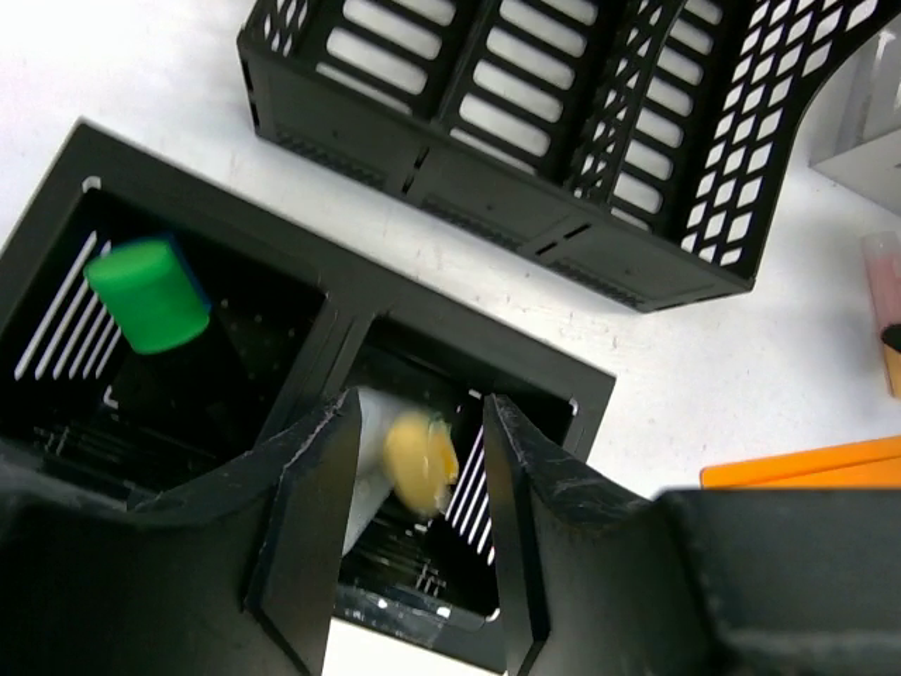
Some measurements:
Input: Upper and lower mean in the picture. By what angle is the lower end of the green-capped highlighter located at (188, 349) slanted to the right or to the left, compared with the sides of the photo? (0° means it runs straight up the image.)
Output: Right by 33°
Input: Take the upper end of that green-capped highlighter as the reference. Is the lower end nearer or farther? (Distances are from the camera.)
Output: Farther
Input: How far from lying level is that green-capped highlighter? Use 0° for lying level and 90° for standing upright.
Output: 47°
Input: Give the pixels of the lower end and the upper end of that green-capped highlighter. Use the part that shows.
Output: (251, 445) and (120, 245)
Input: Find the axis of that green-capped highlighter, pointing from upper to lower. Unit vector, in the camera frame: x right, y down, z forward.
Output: x=0.09, y=0.68, z=0.73
